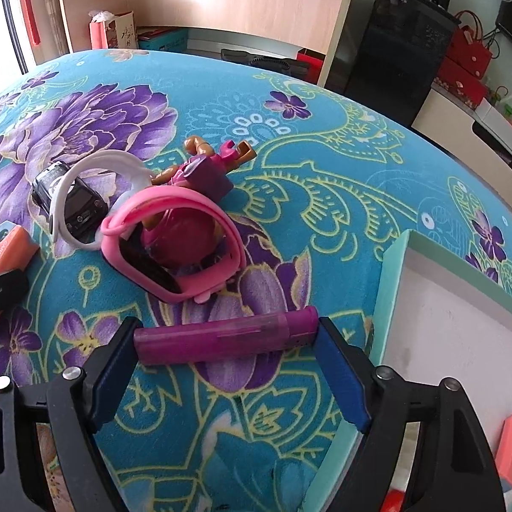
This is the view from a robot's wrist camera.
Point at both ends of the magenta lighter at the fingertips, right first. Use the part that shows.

(319, 322) and (134, 349)

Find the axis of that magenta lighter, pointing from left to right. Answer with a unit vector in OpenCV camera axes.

(0.97, -0.13, 0.19)

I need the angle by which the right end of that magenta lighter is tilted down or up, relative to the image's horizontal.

8 degrees up

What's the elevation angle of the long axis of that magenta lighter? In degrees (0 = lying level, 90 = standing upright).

2 degrees

